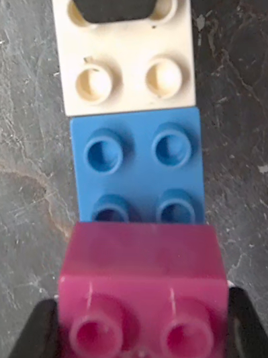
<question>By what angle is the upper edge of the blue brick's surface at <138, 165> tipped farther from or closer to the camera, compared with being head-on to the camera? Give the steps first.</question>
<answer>Normal (right, down, forward): (0.01, 0.34, -0.94)
Result: Closer by 18 degrees.</answer>
